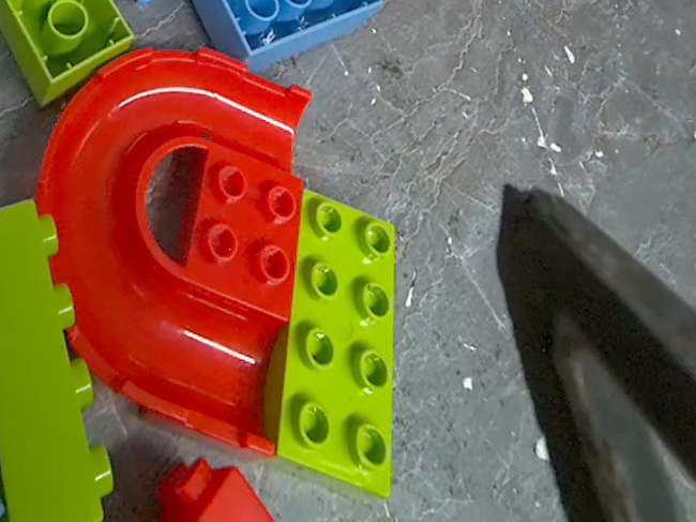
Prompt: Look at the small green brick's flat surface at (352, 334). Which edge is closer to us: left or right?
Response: Left

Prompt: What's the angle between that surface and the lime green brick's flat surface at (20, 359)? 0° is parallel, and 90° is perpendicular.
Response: 1 deg

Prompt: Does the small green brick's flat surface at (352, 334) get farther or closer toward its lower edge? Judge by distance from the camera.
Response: Closer

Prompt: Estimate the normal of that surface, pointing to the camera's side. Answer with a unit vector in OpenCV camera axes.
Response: [0.48, -0.26, -0.84]

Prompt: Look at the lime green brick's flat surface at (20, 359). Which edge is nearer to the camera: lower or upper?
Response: Lower

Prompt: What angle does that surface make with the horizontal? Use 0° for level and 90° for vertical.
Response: 2 deg

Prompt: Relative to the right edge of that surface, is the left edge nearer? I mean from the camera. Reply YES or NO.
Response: YES

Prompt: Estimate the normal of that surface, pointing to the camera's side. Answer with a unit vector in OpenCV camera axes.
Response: [0.49, -0.26, -0.83]

